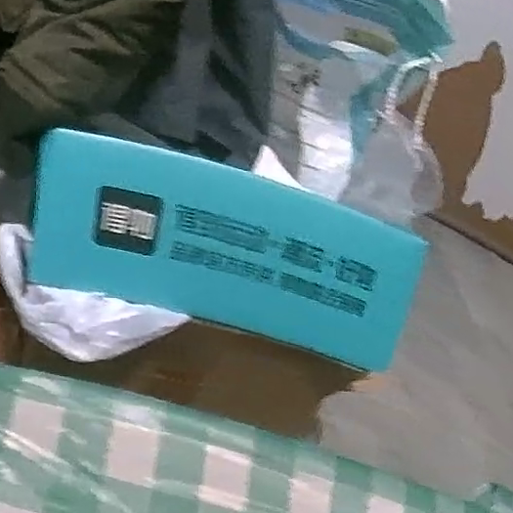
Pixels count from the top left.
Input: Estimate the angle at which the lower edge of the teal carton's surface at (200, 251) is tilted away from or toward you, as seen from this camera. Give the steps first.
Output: Normal (right, down, forward): (0.23, 0.32, -0.92)
Result: away from me by 18 degrees
